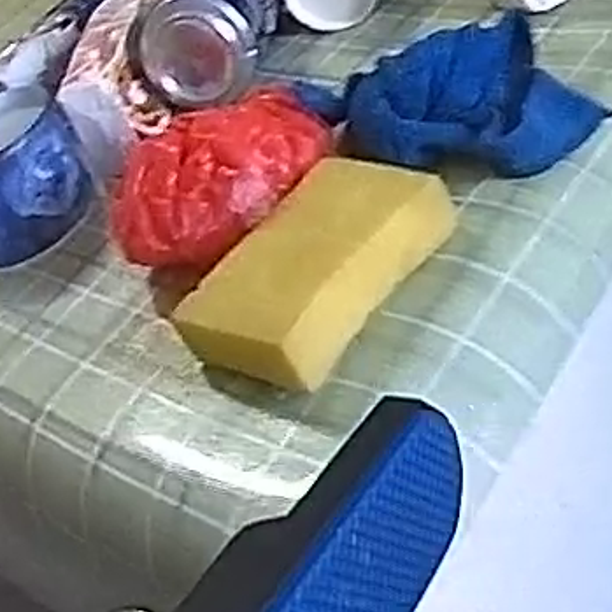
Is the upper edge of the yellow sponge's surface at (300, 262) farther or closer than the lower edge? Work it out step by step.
Normal (right, down, forward): [-0.36, -0.73, -0.58]
Result: farther

